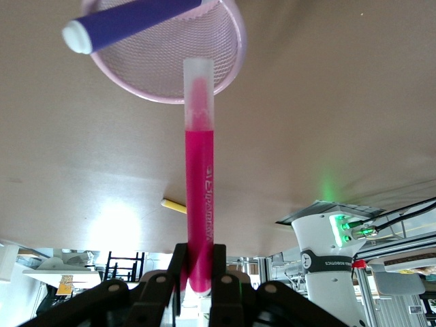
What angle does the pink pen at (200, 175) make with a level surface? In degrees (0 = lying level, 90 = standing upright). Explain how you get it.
Ends: upper (199, 58); lower (200, 295)
Axis, lower to upper (right, down, forward): (0.01, -0.98, -0.22)
Up: (0.00, 0.87, -0.49)
Result: 48 degrees
